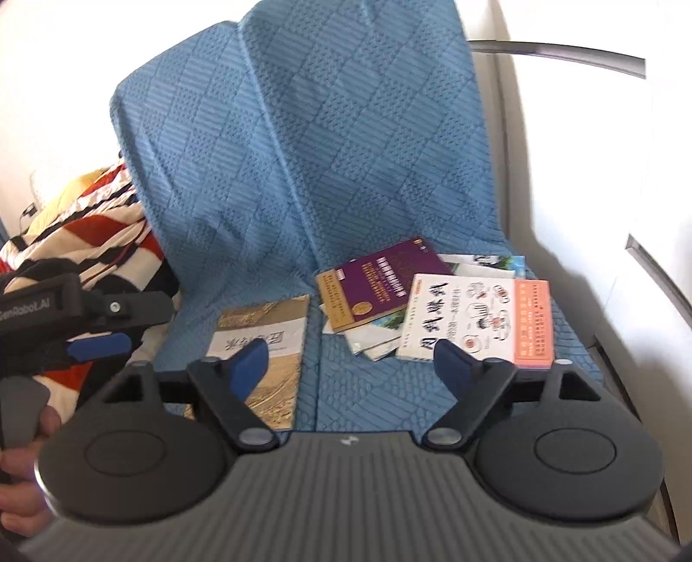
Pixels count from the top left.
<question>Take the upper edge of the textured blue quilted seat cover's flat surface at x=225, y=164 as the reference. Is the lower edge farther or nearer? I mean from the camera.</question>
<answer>farther</answer>
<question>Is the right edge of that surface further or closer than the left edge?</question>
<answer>closer</answer>
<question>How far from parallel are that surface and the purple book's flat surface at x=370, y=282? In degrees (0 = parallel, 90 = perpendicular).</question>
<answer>83°</answer>
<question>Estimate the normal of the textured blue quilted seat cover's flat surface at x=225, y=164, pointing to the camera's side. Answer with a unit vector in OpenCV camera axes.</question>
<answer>x=-0.11, y=0.58, z=-0.81</answer>
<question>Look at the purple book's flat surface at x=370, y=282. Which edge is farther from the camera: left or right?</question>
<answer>the left edge</answer>
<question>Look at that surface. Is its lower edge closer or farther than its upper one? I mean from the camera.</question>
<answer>closer</answer>
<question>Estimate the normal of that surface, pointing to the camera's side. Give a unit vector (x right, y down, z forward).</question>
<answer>x=-0.28, y=-0.73, z=-0.63</answer>
